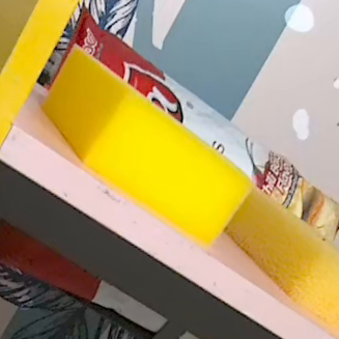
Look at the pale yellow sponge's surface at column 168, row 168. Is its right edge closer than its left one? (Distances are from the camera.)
No.
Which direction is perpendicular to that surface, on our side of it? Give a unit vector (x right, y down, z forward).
[0.36, 0.30, -0.88]
